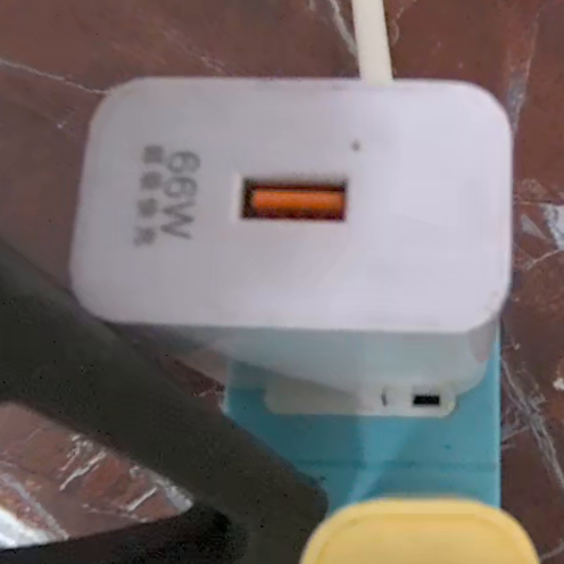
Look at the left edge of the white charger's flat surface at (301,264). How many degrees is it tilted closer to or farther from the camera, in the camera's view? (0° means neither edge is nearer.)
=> 12° farther.
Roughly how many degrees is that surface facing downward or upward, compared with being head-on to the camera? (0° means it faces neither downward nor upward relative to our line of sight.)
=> 14° up.
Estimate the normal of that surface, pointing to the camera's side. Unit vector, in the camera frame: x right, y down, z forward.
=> [-0.22, -0.21, -0.95]
